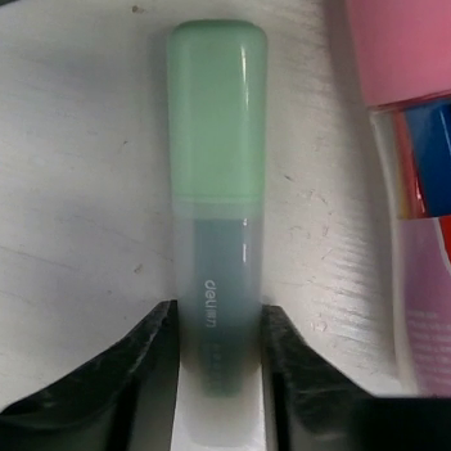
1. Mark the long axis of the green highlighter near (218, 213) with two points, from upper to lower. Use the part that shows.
(214, 21) and (221, 395)
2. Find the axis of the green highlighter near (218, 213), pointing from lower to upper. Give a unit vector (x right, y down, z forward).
x=-0.01, y=-0.97, z=-0.26
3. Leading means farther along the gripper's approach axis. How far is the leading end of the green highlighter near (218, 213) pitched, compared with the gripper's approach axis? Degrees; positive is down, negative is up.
-58
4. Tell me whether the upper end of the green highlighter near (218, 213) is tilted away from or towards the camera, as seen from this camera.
Towards.
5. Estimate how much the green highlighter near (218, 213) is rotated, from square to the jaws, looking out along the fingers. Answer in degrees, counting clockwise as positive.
0
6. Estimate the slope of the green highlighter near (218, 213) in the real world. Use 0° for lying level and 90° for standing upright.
1 deg.
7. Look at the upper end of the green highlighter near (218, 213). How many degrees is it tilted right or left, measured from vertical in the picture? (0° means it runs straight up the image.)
Left by 1 deg.
